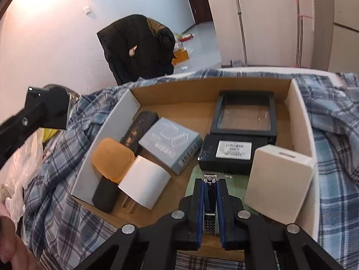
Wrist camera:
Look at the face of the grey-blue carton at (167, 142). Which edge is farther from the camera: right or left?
left
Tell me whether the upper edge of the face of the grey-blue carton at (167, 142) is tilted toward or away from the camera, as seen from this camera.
away
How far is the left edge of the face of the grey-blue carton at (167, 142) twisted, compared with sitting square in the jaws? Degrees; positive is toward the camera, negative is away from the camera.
-13
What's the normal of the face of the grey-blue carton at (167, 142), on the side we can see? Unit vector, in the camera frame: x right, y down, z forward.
(-0.35, -0.60, -0.72)
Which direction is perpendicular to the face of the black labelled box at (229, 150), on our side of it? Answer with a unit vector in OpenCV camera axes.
(-0.31, -0.67, -0.68)
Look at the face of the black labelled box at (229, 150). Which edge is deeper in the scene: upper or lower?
upper
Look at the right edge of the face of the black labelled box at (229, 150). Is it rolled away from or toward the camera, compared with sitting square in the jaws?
toward
